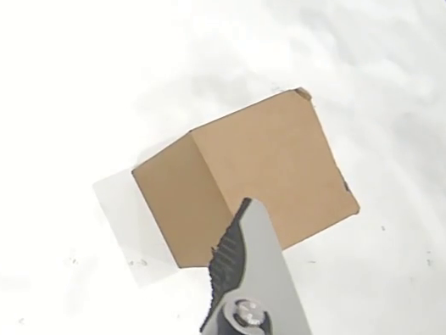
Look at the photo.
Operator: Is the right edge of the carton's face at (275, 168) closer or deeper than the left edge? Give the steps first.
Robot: Normal (right, down, forward): [0.51, -0.22, -0.83]
Result: deeper
